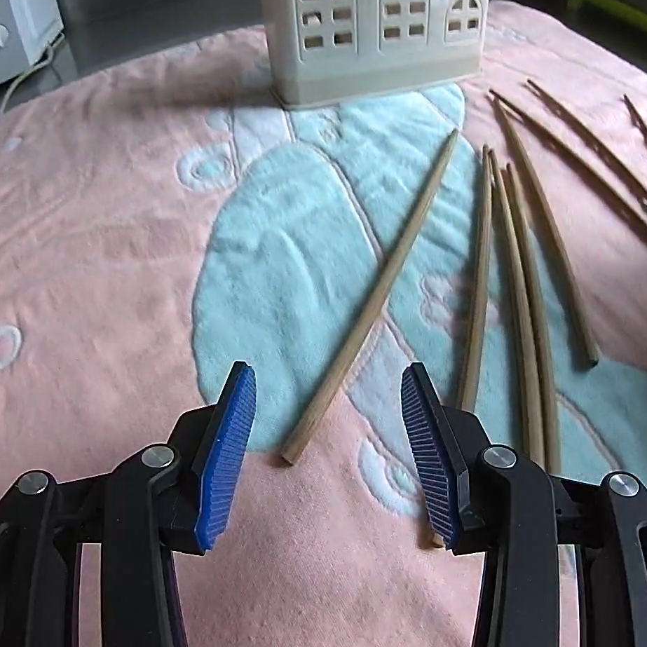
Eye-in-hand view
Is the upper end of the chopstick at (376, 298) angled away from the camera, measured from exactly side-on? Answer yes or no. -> Yes
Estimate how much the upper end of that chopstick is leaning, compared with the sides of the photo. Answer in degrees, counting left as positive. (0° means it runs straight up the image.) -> -27
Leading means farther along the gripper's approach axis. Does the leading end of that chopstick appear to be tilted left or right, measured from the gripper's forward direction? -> Right
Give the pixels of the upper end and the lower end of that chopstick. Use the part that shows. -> (458, 130) and (286, 462)
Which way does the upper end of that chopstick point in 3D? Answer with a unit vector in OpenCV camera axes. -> [0.45, -0.76, 0.47]
